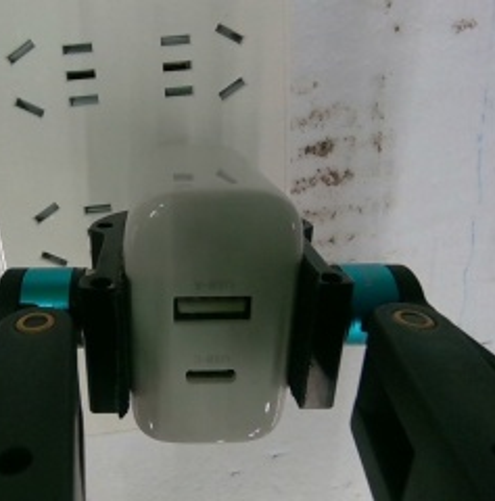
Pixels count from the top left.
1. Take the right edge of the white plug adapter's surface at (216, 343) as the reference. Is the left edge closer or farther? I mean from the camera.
Closer.
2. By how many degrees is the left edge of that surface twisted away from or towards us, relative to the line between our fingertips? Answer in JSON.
{"direction": "towards", "degrees": 2}
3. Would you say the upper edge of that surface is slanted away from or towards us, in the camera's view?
Towards.
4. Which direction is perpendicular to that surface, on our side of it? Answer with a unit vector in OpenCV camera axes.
[0.23, 0.30, -0.93]
